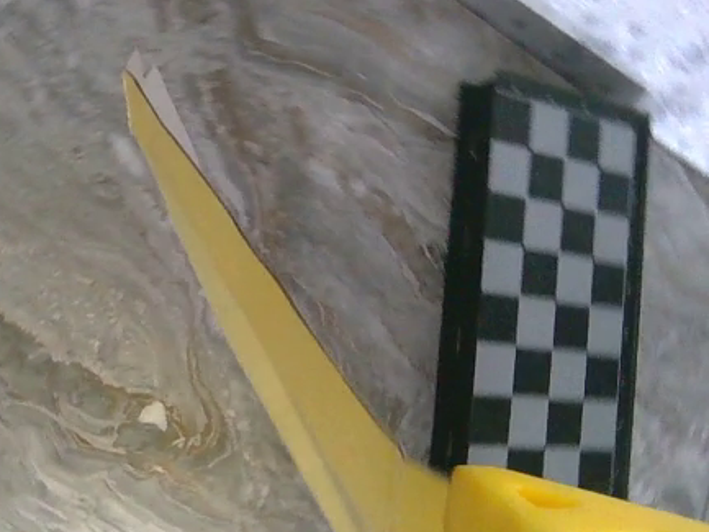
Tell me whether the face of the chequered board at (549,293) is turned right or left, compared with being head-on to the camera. Right.
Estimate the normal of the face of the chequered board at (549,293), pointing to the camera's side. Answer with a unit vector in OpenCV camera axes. x=0.56, y=-0.02, z=-0.83
